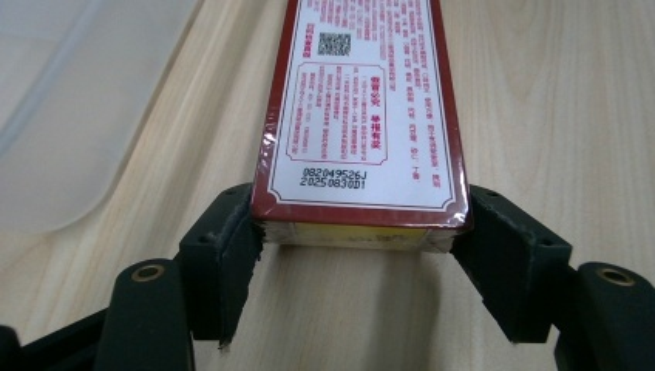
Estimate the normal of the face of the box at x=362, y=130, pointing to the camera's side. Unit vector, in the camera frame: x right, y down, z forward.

(-0.02, -0.42, -0.91)

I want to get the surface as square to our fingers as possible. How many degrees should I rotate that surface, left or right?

Turn it 2° right.

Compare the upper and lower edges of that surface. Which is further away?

Upper.

